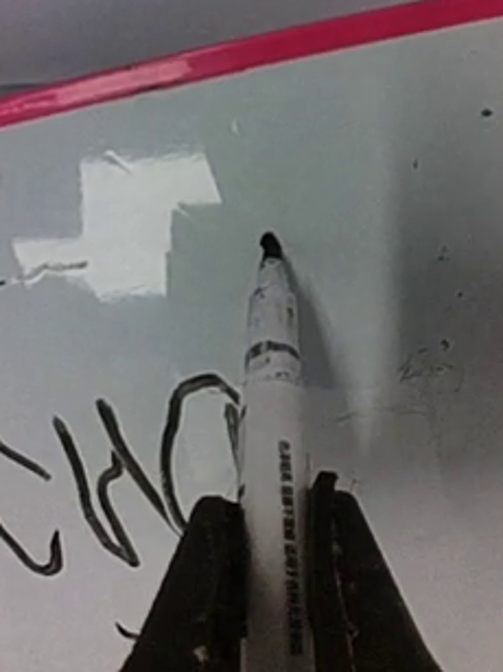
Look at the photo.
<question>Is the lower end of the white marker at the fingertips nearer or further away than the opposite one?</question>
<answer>Nearer.</answer>
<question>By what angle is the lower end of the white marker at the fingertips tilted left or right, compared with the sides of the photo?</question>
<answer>Right by 1 degree.</answer>
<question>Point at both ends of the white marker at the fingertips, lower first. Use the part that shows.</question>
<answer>column 275, row 671 and column 271, row 233</answer>
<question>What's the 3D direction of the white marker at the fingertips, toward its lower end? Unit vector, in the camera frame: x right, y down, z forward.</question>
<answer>(-0.02, 0.62, -0.78)</answer>
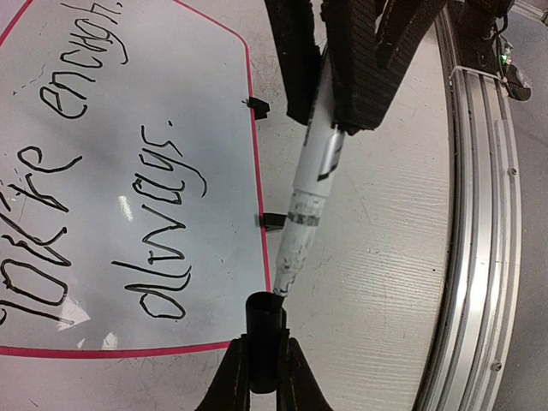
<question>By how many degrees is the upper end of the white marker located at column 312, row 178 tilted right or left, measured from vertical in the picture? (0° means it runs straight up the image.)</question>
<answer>Right by 12 degrees.</answer>
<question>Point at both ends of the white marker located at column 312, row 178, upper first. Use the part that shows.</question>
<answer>column 335, row 58 and column 284, row 297</answer>
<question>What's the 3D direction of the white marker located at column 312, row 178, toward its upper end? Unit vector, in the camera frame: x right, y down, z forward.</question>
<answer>(0.20, -0.96, -0.18)</answer>
